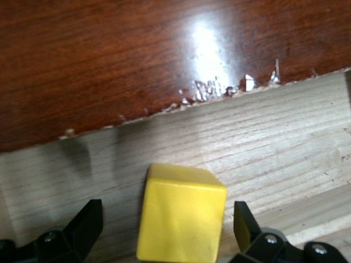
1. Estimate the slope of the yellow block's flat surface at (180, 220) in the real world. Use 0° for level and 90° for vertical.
1 degree
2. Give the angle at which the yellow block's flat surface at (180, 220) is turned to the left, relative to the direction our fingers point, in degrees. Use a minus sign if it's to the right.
-6
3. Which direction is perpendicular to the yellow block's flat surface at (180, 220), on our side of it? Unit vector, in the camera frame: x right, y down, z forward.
x=0.07, y=0.04, z=-1.00
